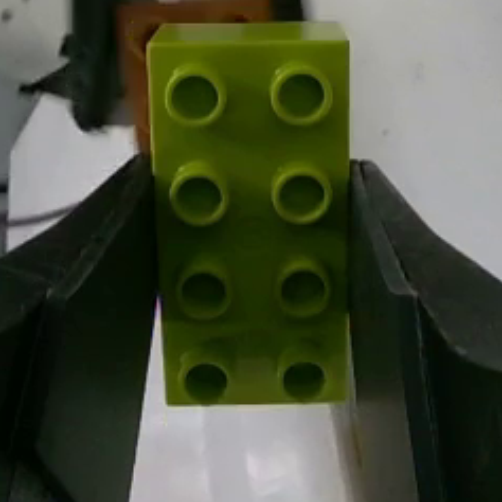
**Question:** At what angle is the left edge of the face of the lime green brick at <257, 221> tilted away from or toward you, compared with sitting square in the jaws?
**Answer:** toward by 3 degrees

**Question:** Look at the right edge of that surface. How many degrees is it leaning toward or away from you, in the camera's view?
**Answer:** 0 degrees

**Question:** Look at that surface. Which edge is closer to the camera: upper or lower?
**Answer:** upper

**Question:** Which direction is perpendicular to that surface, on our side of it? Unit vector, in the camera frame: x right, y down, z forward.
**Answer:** (-0.01, 0.43, -0.90)

